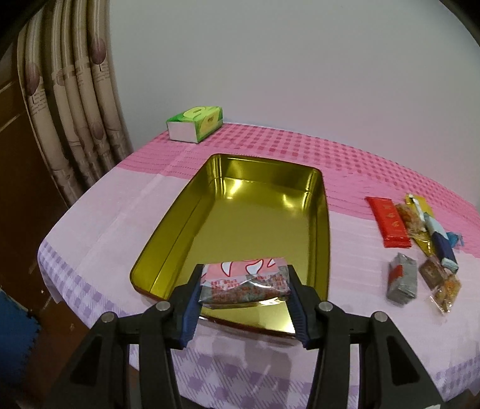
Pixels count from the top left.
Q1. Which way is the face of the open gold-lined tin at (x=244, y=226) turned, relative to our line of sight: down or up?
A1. up

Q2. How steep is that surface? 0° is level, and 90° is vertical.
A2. 1 degree

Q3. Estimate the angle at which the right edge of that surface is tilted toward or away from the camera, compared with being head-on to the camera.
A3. 1 degree away

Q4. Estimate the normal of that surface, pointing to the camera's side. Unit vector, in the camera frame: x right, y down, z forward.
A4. (-0.01, -0.72, -0.69)

